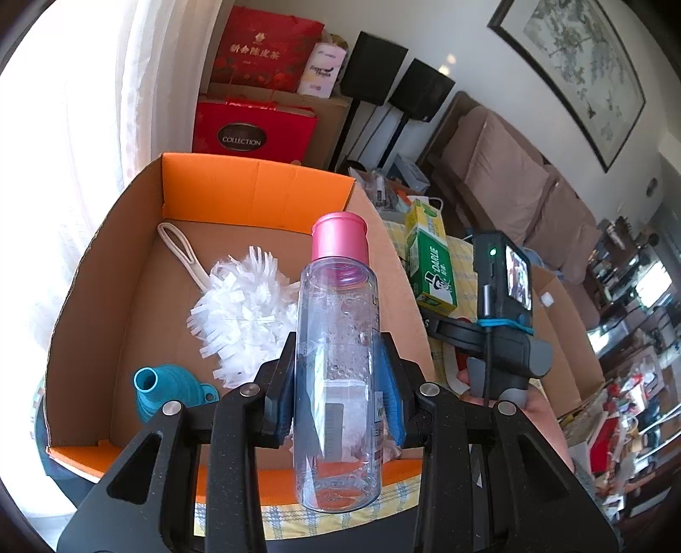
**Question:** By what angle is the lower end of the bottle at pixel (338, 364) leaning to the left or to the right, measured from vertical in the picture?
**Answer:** 0 degrees.

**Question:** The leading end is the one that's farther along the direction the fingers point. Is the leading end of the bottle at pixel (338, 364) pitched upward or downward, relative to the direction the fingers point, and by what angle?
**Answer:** 45 degrees up.

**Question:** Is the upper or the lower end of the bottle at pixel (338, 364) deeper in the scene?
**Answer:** Upper.

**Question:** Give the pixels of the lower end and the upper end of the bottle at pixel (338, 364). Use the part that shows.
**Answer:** (338, 513) and (338, 212)

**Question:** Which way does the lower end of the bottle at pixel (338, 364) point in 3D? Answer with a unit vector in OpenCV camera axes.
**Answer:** x=0.00, y=0.88, z=-0.48

